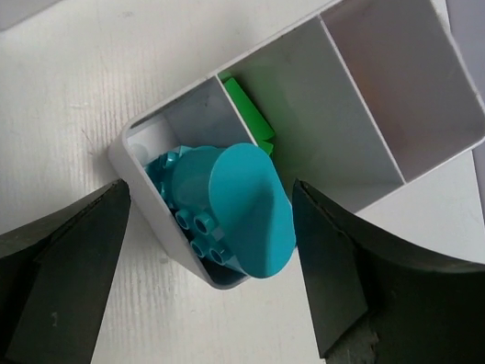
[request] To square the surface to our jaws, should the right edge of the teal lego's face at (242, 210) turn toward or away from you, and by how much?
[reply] turn it toward me by 31°
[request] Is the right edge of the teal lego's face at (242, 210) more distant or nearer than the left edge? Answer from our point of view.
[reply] more distant
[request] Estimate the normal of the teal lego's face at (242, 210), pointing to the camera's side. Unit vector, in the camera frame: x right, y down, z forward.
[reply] (0.55, 0.04, -0.83)
